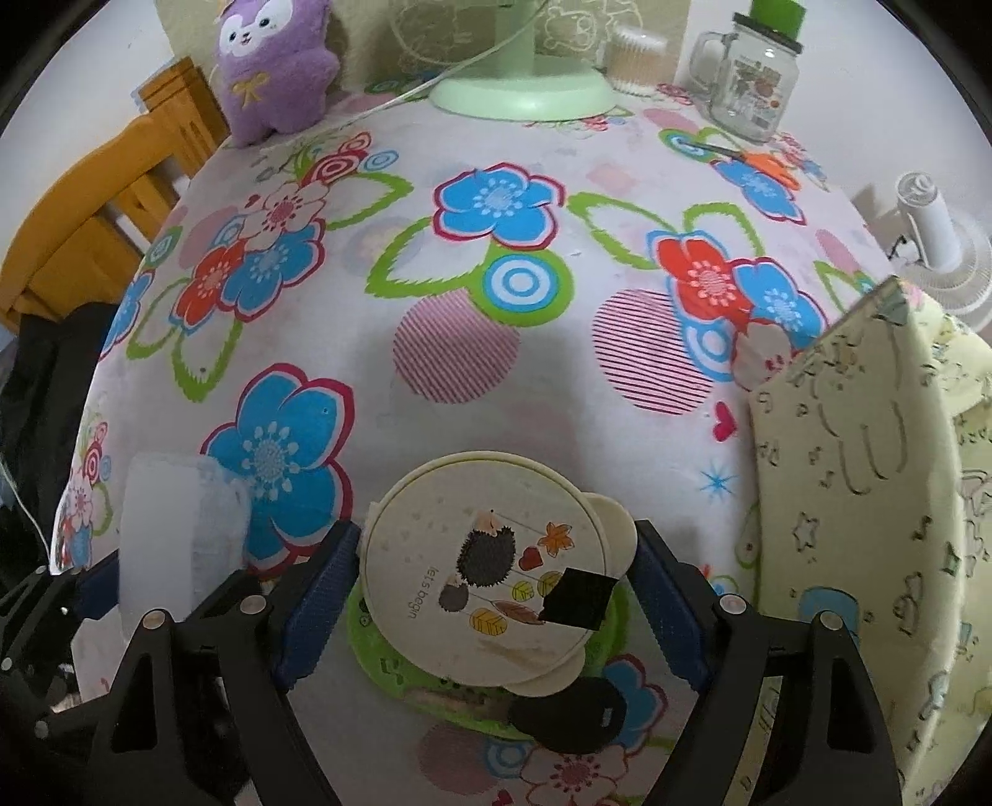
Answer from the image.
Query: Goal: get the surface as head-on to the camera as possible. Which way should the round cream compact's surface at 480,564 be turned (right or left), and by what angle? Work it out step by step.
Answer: Normal (right, down, forward): x=-0.05, y=-0.20, z=-0.98
Result: Turn it right by 5 degrees
